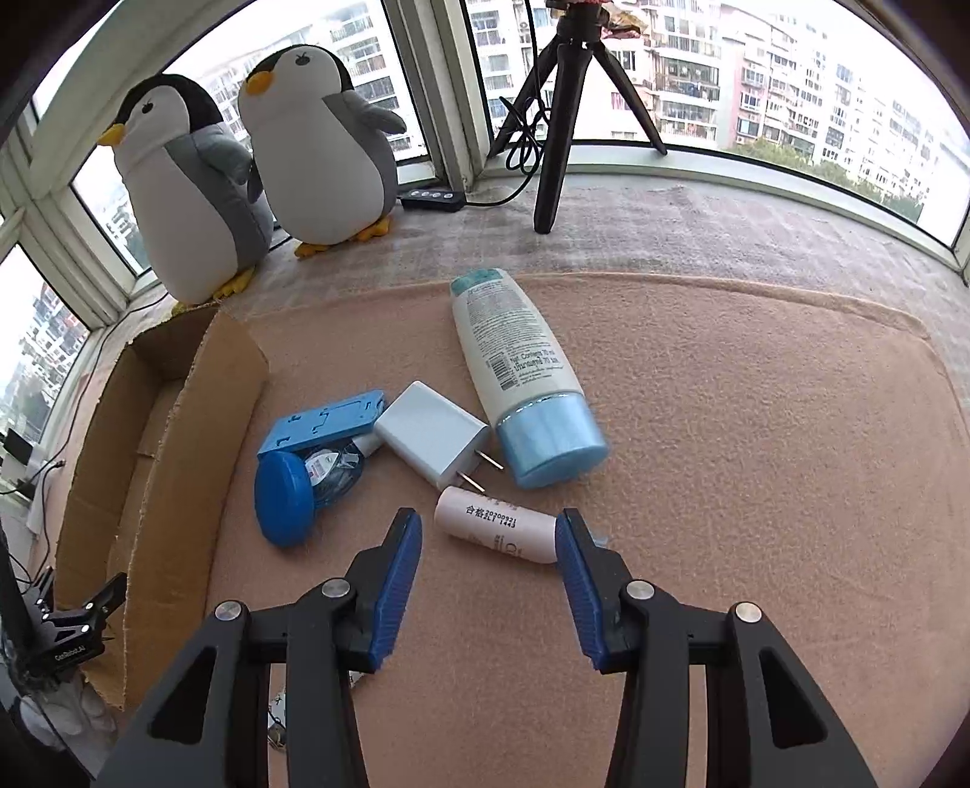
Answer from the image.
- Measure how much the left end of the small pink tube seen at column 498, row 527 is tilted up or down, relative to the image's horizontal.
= up by 18 degrees
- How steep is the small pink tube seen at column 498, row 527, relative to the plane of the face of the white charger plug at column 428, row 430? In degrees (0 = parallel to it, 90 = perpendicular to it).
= 2 degrees
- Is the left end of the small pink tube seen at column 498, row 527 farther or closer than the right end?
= farther
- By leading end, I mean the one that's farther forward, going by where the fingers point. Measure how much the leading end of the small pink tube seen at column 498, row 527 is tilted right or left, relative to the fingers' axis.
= left by 69 degrees
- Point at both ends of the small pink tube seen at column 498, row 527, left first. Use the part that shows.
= column 436, row 505 and column 561, row 547
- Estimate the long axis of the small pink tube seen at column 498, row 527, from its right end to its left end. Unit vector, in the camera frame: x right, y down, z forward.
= (-0.92, -0.23, 0.31)
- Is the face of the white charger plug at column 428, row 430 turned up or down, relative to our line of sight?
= up
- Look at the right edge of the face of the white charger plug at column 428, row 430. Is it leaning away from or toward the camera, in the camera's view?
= toward
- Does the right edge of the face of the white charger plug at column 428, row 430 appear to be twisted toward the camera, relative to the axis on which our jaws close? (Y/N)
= Y
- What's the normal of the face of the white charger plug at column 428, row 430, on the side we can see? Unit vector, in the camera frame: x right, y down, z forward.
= (-0.19, -0.54, -0.82)
